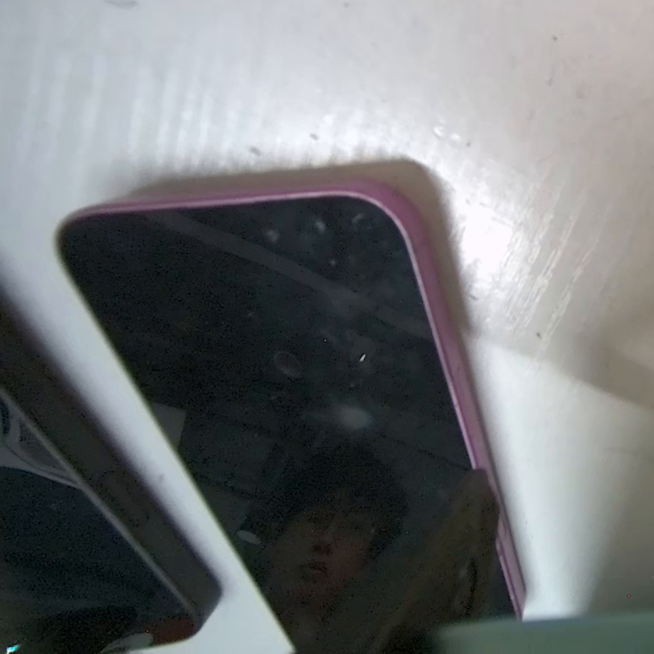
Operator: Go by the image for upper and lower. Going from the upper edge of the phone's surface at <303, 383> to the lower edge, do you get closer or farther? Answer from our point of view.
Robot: Farther.
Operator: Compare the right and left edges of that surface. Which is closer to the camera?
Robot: The right edge.
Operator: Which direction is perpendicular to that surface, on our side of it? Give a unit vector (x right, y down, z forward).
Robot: (-0.45, 0.50, -0.74)
